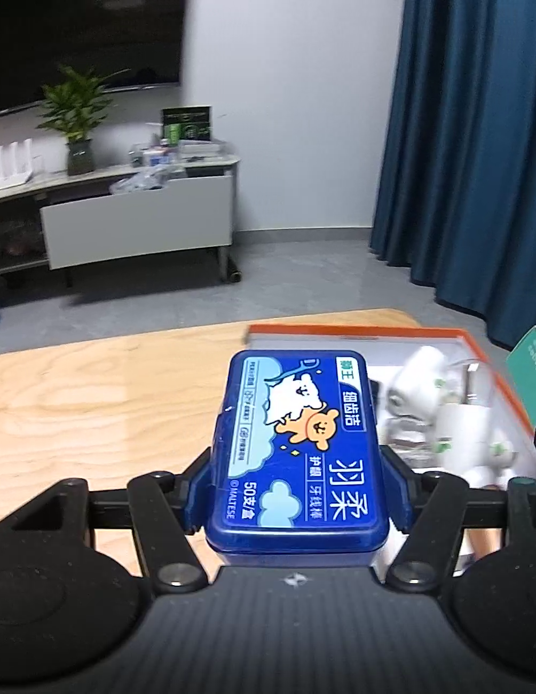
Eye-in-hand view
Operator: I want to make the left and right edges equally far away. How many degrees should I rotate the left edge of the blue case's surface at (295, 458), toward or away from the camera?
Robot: 0 degrees.
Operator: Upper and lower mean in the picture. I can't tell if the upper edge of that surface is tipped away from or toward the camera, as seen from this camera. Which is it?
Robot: Away from the camera.
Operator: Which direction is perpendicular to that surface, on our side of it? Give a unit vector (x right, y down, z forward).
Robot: x=-0.05, y=-0.74, z=-0.67
